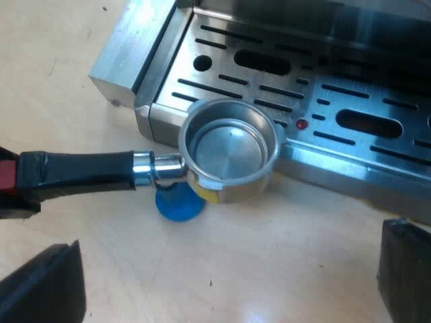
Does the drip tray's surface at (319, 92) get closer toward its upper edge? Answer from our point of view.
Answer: No.
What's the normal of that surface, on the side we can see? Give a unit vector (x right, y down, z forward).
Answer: (-0.14, -0.34, -0.93)
